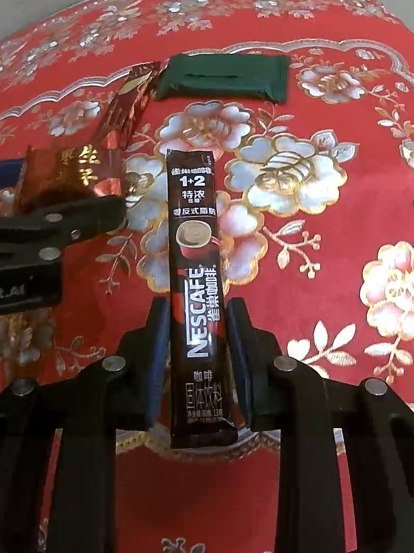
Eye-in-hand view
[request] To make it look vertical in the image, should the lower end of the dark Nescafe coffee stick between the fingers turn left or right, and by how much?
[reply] turn it left by 3 deg
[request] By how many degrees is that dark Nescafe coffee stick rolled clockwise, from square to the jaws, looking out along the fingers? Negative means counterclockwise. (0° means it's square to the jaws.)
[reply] -4
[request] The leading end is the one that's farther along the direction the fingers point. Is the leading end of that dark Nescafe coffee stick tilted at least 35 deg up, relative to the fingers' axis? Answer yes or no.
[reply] yes
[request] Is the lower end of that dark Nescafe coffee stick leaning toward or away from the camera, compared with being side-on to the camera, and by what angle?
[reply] toward the camera by 20 deg
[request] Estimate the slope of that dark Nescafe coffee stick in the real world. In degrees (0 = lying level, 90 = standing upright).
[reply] 1 deg
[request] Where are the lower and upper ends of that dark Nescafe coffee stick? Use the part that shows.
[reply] x=204, y=447 and x=189, y=149
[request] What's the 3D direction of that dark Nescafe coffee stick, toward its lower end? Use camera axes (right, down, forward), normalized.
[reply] [0.06, 0.94, -0.33]
